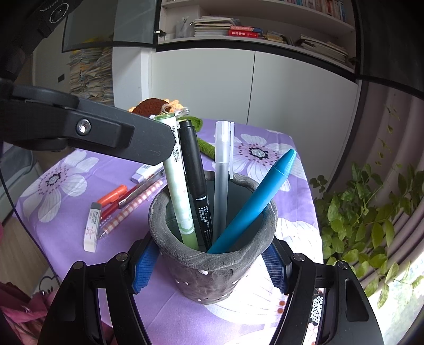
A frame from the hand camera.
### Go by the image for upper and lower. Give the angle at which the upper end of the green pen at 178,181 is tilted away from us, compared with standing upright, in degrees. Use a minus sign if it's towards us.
16

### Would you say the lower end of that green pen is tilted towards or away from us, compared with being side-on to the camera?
Away.

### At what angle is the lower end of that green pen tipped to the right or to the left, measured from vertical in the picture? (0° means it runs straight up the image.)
Right by 7°.

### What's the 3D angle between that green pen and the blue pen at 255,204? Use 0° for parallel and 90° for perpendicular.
32°.

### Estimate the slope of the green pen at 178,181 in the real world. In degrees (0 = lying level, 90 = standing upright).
74°.

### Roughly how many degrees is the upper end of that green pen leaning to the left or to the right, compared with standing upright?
Left by 3°.

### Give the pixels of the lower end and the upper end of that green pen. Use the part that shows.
189,252 and 171,110

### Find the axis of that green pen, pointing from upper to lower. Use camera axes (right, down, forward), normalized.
(0.04, 0.95, 0.32)

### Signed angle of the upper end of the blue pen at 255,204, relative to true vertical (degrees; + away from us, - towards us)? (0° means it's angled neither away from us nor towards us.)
23

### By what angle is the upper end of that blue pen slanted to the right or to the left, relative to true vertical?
Right by 20°.

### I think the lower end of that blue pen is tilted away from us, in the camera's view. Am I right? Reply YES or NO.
YES

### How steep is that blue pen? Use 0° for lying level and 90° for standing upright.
61°.

